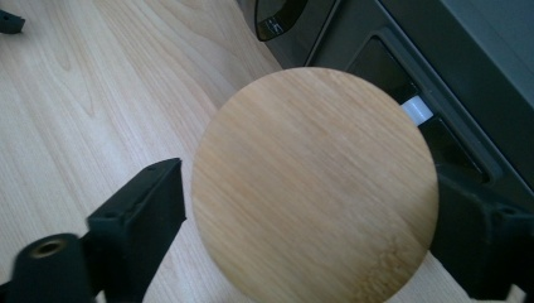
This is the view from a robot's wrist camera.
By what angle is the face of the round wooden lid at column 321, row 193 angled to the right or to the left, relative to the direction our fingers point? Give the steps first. Normal (right, down, forward): [0.08, -0.21, -0.97]
Fingers: [-0.01, -0.31, 0.95]
Result: 5° right
